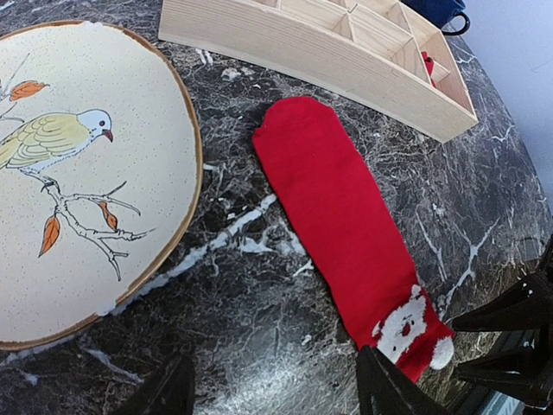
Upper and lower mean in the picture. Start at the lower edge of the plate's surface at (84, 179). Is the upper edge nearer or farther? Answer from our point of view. Farther.
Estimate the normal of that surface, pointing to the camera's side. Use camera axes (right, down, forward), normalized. x=0.36, y=-0.30, z=-0.88
